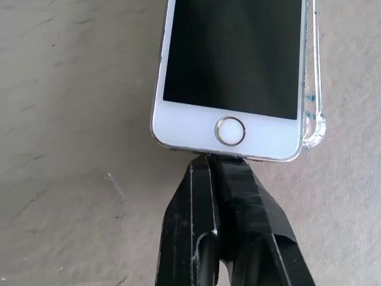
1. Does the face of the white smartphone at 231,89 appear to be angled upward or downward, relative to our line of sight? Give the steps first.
Normal (right, down, forward): [0.08, -0.07, -0.99]
Result: up
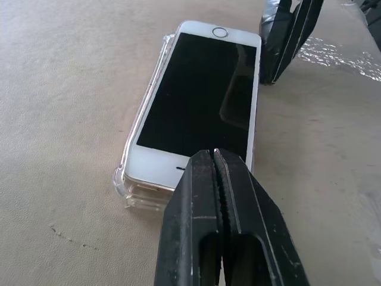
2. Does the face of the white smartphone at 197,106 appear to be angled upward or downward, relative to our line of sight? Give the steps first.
Normal (right, down, forward): [0.10, -0.51, -0.85]
Result: up
